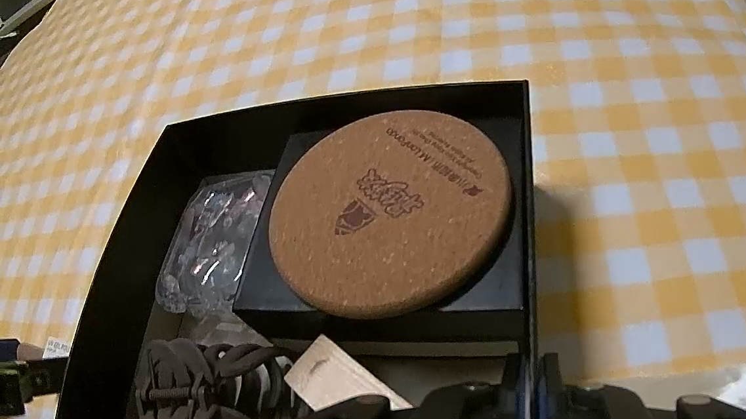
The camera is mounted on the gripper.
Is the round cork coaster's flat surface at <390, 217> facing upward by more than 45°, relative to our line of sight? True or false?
False.
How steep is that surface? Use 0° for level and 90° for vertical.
4°.
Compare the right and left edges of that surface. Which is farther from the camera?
Left.
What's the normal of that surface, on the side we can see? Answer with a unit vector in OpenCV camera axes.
[-0.30, -0.59, -0.75]
